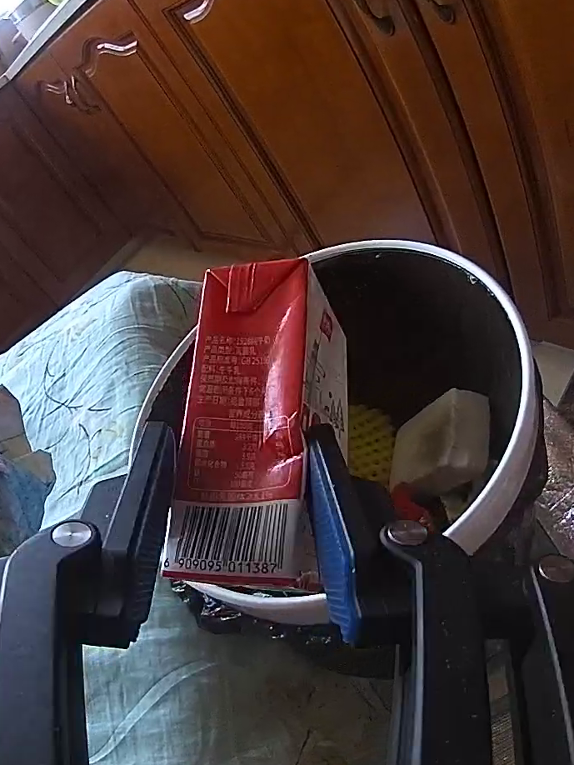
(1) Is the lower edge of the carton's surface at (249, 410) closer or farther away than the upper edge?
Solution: Closer
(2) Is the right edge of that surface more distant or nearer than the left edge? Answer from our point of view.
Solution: Nearer
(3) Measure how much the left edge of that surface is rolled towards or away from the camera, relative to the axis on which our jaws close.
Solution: Away by 15 degrees
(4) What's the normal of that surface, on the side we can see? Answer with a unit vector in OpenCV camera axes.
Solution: x=-0.17, y=-0.38, z=-0.91
